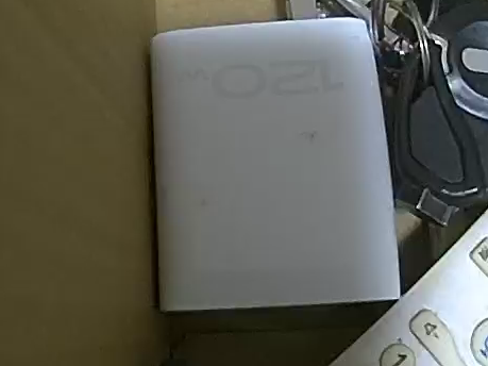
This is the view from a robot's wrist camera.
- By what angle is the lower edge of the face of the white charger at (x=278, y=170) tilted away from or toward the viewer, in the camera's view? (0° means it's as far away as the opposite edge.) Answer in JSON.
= {"direction": "toward", "degrees": 14}
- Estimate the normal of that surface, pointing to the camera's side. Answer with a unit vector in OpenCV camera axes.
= (-0.02, -0.22, -0.97)
